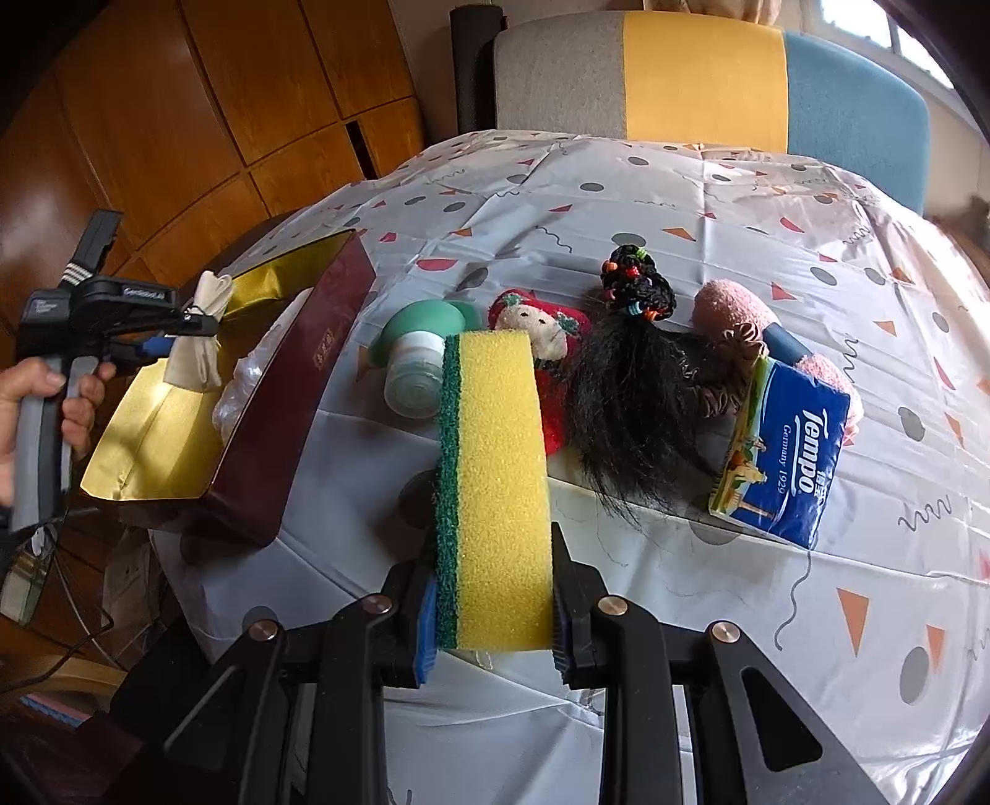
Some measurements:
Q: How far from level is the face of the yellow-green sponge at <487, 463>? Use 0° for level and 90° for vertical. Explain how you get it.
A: Normal (right, down, forward): x=-0.03, y=-0.56, z=-0.83
Up: x=-0.16, y=-0.63, z=-0.76
Result: 10°
